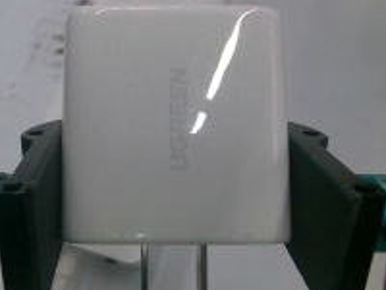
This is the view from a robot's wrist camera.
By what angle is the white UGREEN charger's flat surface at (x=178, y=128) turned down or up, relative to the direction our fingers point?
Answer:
24 degrees up
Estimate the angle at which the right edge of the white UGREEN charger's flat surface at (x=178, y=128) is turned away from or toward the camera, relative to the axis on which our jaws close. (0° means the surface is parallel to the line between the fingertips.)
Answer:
2 degrees toward the camera
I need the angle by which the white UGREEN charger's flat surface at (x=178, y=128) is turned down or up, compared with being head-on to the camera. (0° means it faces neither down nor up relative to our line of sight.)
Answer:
9 degrees up
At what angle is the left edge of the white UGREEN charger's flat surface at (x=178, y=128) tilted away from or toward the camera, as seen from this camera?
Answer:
5 degrees toward the camera
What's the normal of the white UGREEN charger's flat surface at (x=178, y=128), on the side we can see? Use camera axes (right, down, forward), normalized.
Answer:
x=0.11, y=-0.12, z=-0.99
